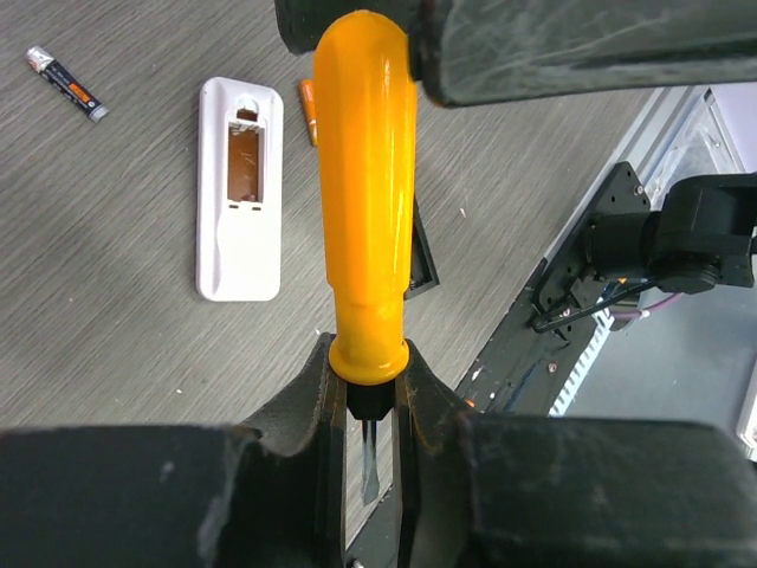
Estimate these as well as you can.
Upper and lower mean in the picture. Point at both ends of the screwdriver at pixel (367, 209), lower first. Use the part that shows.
(367, 386) and (367, 11)
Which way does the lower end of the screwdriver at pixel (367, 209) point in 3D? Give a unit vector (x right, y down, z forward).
x=-0.01, y=0.86, z=0.51
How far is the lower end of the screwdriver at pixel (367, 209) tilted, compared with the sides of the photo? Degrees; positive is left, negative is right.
0
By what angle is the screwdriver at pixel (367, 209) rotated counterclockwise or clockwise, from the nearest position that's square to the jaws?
0 deg
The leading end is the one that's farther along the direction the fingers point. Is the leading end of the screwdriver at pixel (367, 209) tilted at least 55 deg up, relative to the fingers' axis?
yep
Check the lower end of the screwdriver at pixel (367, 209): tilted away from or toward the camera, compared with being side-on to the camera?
away from the camera
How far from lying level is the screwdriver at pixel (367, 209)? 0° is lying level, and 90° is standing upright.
25 deg
